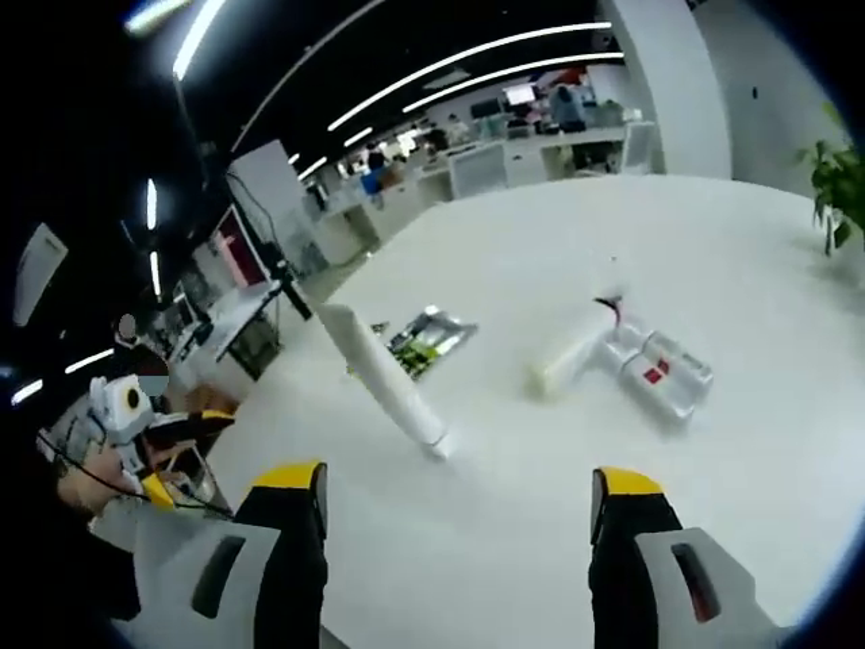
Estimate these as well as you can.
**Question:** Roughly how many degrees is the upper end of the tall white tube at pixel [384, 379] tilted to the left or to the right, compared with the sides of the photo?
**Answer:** left by 39 degrees

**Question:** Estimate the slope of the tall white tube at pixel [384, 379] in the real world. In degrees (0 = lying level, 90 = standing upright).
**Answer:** 88 degrees

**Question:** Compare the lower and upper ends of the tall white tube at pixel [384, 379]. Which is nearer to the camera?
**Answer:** upper

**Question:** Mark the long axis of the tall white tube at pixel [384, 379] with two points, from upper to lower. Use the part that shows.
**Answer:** [325, 301] and [447, 454]

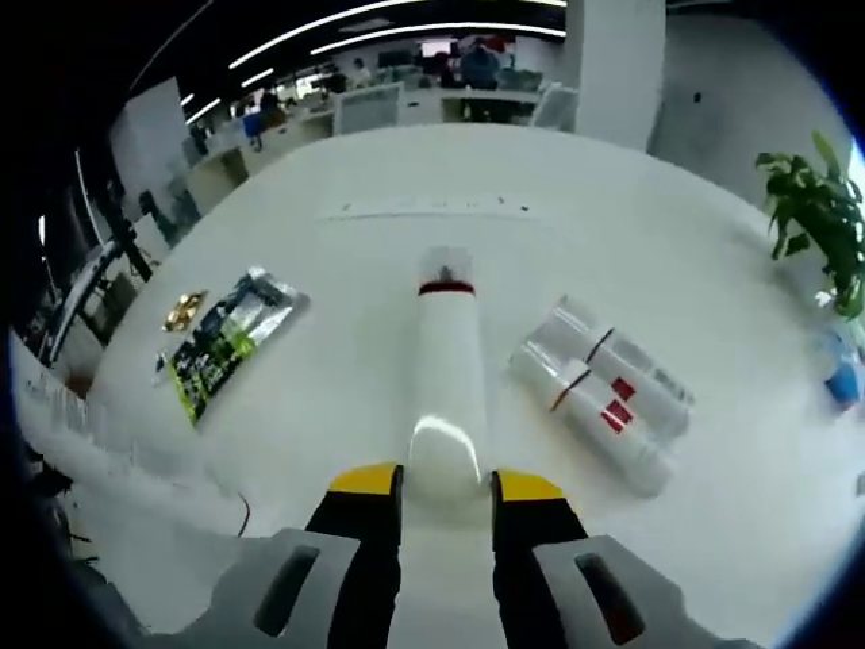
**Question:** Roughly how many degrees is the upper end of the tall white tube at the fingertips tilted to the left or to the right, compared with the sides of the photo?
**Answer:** left by 1 degree

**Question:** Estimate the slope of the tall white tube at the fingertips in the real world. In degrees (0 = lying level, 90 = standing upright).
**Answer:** 0 degrees

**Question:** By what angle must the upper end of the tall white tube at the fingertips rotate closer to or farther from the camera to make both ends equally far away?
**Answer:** turn it closer to the camera by 37 degrees

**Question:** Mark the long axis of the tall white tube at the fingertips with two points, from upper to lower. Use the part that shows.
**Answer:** [448, 249] and [452, 500]

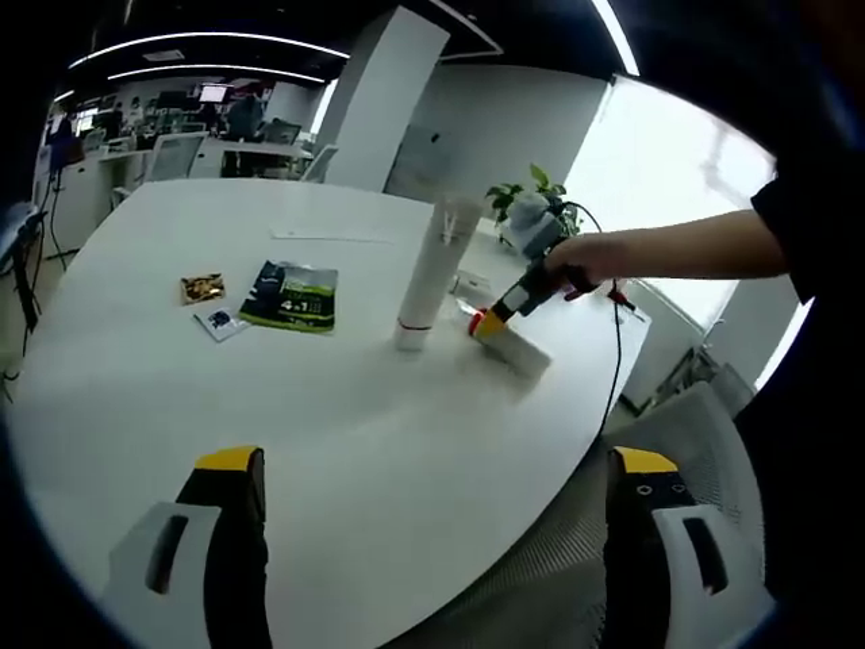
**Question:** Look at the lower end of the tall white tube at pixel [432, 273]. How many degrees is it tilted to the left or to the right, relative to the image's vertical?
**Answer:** left by 22 degrees

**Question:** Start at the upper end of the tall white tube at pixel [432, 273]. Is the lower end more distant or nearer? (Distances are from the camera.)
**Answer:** more distant

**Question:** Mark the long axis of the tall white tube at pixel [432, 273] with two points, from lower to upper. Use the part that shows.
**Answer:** [402, 350] and [464, 198]

